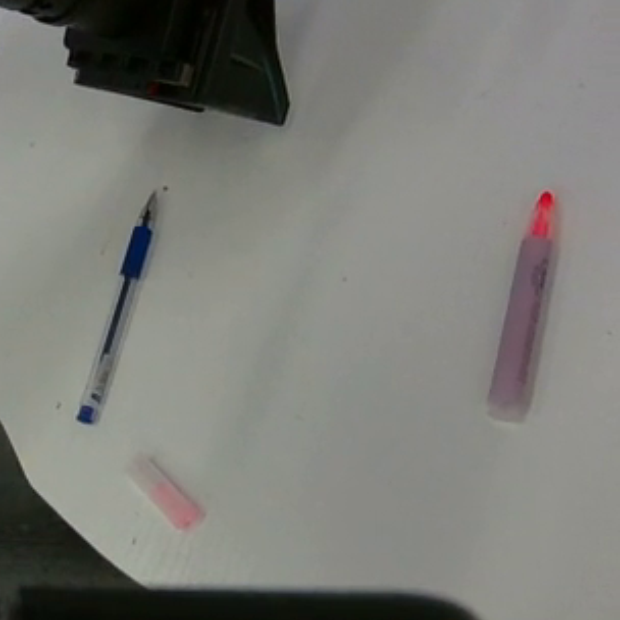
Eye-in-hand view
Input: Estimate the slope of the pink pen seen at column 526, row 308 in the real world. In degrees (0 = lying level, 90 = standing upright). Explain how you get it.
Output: Ends: lower column 505, row 420; upper column 547, row 192
Axis, upper to lower (right, down, forward): (-0.22, 0.89, -0.39)
Up: (-0.14, -0.44, -0.89)
Result: 1 degree
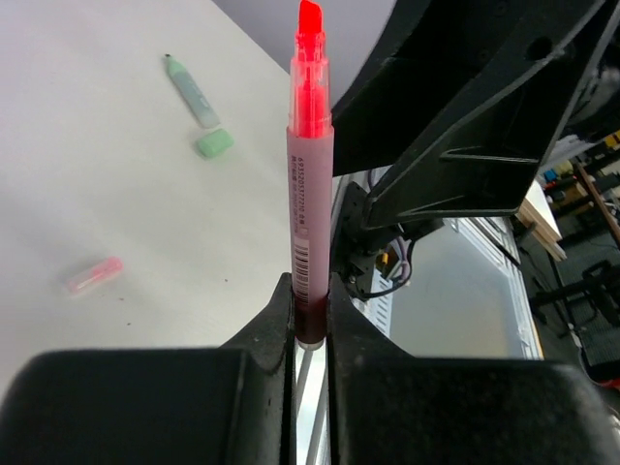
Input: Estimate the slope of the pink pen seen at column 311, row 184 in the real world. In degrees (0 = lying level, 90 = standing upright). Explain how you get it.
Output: Ends: upper column 311, row 0; lower column 311, row 349
Axis, lower to upper (right, down, forward): (0.00, -0.78, -0.62)
Up: (0.64, -0.45, -0.62)
Result: 48 degrees
